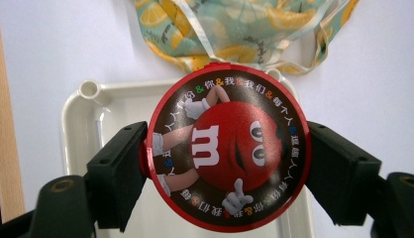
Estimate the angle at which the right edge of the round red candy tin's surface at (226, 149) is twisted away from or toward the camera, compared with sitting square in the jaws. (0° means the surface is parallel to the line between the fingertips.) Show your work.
Normal (right, down, forward): (0.04, -0.02, -1.00)
Line between the fingertips: (1.00, 0.01, 0.02)
Result: 1 degree away from the camera

